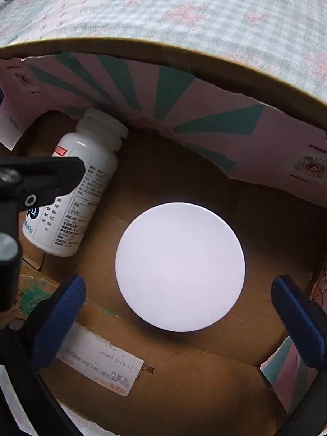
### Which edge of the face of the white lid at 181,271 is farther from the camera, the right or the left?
left

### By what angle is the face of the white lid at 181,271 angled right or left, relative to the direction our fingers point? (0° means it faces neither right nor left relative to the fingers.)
left by 11°

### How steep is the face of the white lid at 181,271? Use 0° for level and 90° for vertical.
3°

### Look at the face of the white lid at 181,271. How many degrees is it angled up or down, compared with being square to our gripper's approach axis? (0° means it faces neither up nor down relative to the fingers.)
up by 19°

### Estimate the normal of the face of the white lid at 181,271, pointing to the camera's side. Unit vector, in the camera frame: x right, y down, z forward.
(-0.23, -0.07, -0.97)

